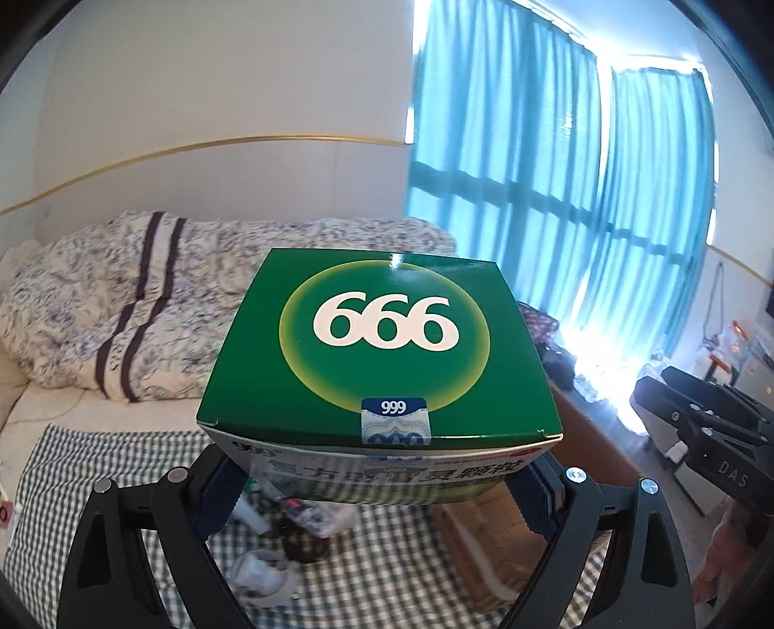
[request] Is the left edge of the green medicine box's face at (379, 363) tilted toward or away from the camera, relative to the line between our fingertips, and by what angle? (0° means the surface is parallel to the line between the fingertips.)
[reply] 2° toward the camera
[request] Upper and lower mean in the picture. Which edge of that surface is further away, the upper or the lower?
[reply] The upper edge
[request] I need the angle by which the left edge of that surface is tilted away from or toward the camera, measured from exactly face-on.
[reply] 4° toward the camera
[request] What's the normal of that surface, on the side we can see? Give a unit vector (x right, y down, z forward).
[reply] x=0.08, y=-0.69, z=-0.72
